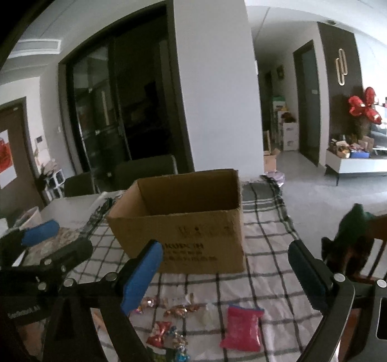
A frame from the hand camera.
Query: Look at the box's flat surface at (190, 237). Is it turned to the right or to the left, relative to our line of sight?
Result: To the left.
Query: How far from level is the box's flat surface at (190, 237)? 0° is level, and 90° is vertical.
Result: 88°.
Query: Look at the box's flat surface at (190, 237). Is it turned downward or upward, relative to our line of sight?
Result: Downward.
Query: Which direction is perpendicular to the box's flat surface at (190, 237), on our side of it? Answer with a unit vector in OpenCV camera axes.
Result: (-0.18, 0.46, -0.87)
